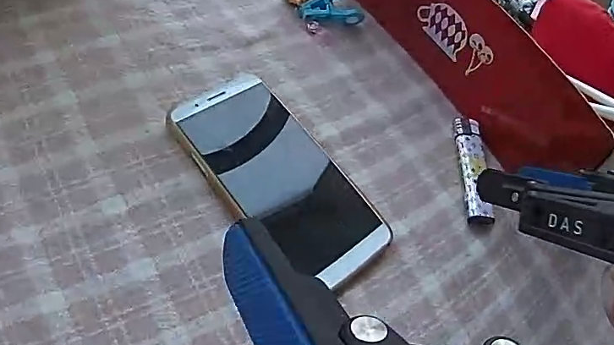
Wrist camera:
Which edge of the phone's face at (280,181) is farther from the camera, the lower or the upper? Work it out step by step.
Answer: Normal (right, down, forward): x=0.32, y=-0.53, z=-0.78
Result: upper
